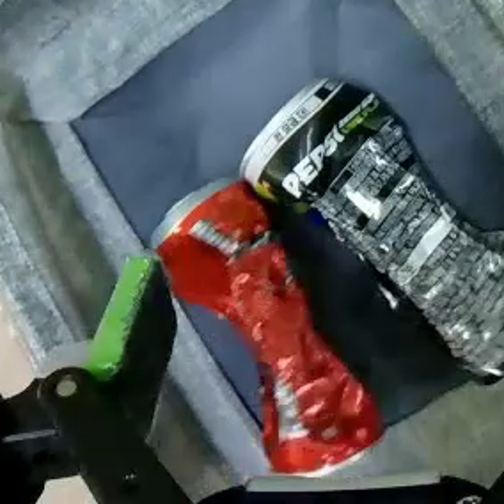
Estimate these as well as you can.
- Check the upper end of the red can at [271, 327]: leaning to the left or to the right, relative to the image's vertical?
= to the left
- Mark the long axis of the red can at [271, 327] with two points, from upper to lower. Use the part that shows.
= [193, 194] and [352, 457]
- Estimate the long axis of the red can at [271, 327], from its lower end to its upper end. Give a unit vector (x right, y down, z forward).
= x=-0.51, y=-0.86, z=0.03
